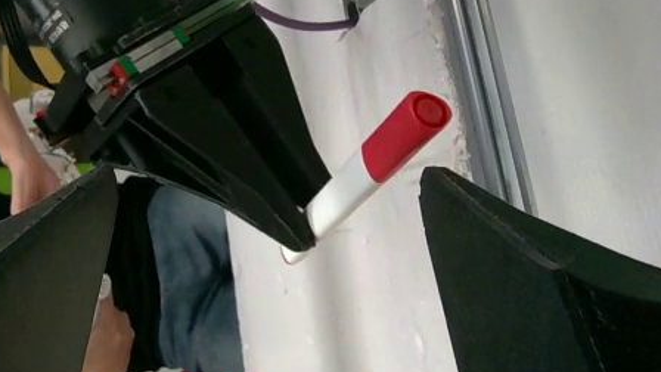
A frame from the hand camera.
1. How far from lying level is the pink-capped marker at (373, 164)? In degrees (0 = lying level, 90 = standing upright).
1 degree
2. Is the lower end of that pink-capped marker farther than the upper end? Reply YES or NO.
YES
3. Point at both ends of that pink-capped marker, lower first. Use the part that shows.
(307, 232) and (439, 96)
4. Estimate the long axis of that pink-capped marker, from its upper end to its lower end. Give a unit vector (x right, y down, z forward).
[-0.36, 0.40, 0.85]
